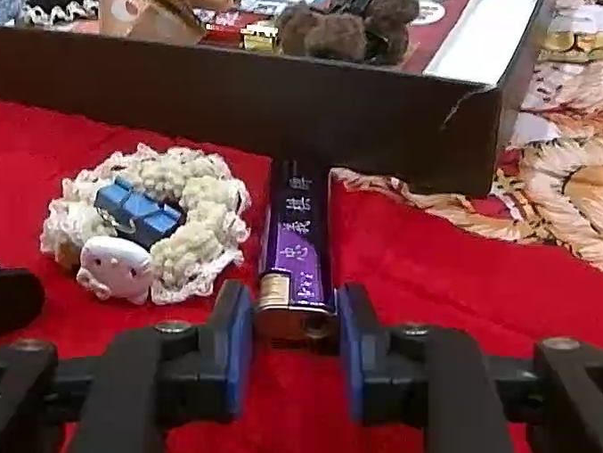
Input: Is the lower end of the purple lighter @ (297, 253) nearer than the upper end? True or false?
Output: true
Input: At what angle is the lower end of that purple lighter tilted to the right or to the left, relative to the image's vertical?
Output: left by 2°
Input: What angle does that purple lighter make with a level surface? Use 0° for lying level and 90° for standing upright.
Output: 13°
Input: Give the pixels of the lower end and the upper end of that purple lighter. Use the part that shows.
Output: (294, 347) and (299, 159)
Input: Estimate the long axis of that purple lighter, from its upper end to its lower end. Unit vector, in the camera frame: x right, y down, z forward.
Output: (-0.01, 0.46, -0.89)
